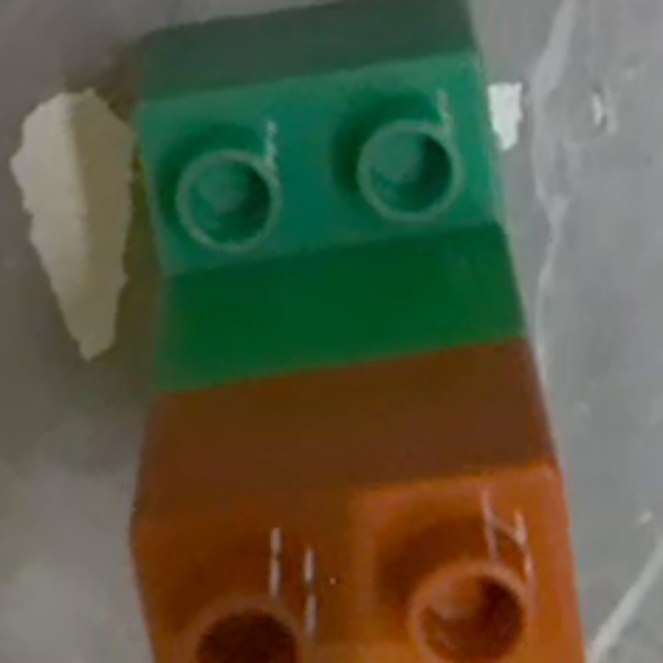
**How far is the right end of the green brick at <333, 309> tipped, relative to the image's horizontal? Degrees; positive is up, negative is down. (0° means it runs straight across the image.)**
9

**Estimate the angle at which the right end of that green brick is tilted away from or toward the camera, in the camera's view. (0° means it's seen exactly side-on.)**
away by 5°

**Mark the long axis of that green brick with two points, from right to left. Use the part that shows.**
<519, 279> and <147, 339>

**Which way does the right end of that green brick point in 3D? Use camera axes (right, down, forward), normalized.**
(0.98, -0.15, 0.09)

